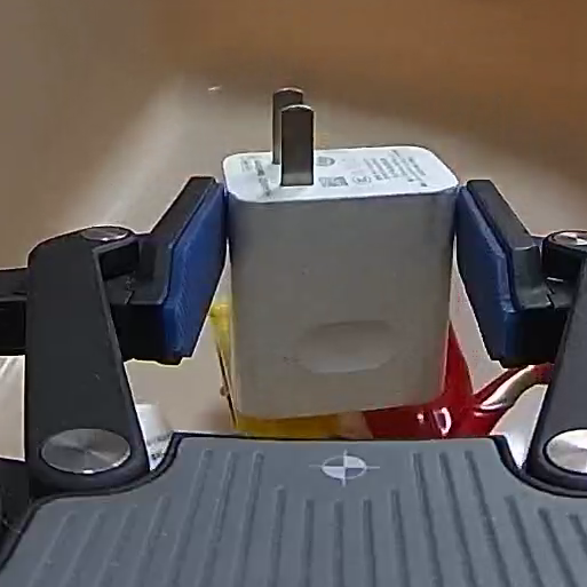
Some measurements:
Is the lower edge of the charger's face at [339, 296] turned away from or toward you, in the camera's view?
away
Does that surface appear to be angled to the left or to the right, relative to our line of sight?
right
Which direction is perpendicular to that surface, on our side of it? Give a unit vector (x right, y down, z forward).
x=0.11, y=0.54, z=-0.83
